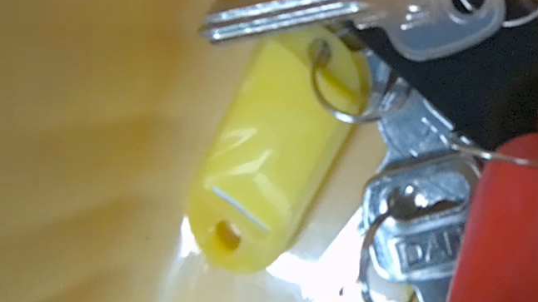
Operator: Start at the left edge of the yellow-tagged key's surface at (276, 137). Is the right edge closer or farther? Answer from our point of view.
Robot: closer
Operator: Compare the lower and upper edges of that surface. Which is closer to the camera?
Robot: upper
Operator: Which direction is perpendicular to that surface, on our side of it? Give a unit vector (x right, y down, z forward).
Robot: [-0.44, 0.28, -0.85]
